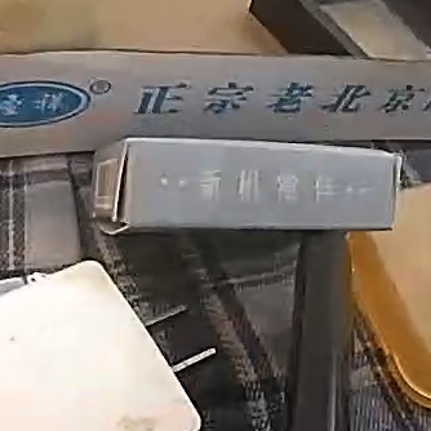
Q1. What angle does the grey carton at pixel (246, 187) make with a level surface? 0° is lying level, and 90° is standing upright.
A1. 0°

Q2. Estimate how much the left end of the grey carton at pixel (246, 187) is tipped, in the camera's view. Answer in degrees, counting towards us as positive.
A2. 20

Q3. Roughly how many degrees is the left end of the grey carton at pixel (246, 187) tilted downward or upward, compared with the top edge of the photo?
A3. 2° upward

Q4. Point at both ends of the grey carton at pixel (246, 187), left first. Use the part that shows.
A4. (93, 183) and (400, 195)

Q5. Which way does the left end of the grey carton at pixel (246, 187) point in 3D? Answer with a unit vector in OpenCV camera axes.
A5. x=-0.96, y=-0.02, z=-0.29

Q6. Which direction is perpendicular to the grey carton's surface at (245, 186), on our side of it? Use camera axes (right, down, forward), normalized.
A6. x=0.29, y=-0.07, z=-0.95

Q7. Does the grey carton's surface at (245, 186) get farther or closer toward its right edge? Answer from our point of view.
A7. Farther

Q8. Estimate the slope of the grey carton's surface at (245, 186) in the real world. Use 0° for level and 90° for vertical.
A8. 36°

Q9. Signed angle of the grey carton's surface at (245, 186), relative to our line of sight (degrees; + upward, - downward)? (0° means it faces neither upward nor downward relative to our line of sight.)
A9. 7

